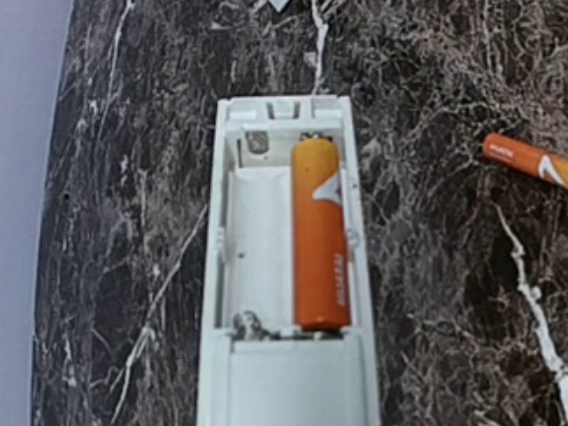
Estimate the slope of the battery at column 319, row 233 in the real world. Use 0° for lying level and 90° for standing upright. 13°.
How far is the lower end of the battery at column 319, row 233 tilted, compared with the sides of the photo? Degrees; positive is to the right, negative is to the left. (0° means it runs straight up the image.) 2
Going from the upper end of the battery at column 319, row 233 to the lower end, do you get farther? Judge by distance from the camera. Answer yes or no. No.
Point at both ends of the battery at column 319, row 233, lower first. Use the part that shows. column 322, row 331 and column 315, row 135
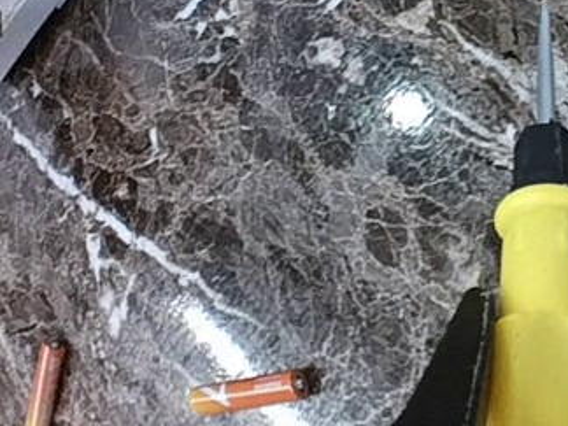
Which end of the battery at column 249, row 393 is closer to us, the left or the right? Right.
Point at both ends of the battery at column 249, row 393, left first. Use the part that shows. column 189, row 400 and column 309, row 383
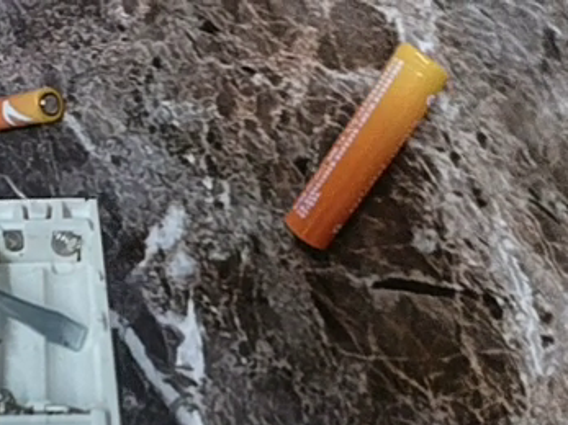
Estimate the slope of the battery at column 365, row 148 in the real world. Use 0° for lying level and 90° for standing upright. 4°.
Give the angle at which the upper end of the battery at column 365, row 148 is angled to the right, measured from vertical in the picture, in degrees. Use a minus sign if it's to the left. 36
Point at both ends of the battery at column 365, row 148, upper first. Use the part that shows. column 429, row 57 and column 299, row 237
